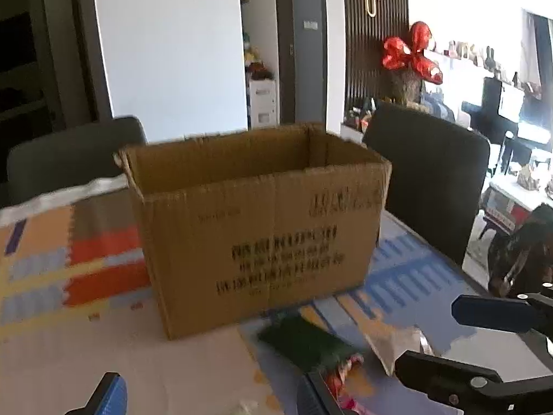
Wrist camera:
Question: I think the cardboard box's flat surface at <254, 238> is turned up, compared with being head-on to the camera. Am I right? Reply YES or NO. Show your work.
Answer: Normal (right, down, forward): x=0.43, y=0.44, z=-0.79
Result: NO

